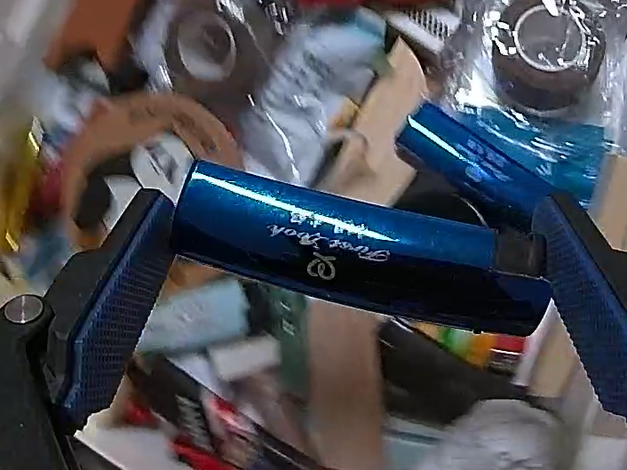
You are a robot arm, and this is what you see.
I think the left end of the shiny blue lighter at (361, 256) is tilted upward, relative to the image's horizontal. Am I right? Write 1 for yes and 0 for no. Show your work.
Ends: left (177, 203); right (550, 294)
Result: 1

